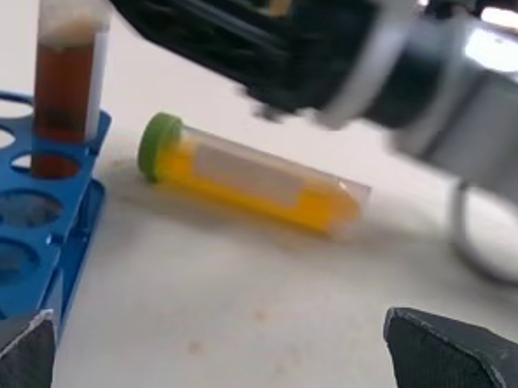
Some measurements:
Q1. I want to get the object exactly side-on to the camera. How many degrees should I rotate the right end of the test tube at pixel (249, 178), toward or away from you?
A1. Turn it away from me by 7°.

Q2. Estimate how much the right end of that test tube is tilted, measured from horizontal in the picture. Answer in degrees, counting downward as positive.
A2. 18

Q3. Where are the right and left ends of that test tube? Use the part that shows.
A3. (360, 216) and (140, 142)

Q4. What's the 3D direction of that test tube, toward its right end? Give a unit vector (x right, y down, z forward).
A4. x=0.94, y=0.33, z=-0.10

